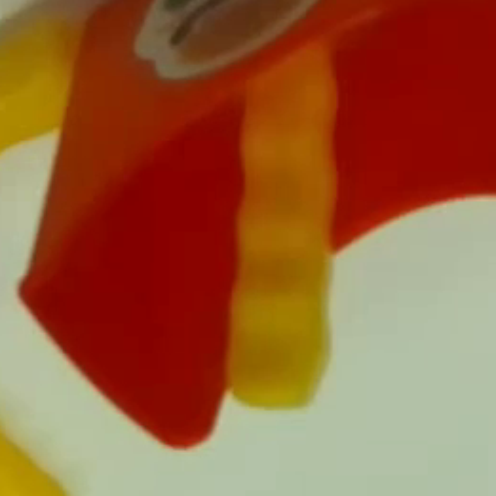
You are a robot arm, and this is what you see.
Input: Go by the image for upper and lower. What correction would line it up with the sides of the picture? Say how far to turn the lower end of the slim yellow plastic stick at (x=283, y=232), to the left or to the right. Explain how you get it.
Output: Ends: lower (x=270, y=408); upper (x=298, y=44)
Result: turn it to the right by 4°
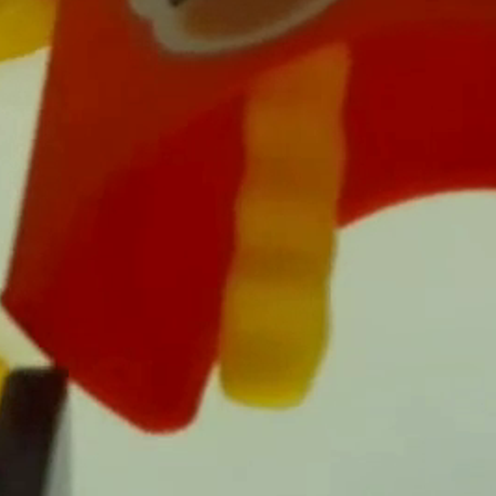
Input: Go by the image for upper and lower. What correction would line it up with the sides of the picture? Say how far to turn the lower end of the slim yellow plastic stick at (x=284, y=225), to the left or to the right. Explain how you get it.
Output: Ends: lower (x=265, y=407); upper (x=304, y=42)
Result: turn it to the right by 6°
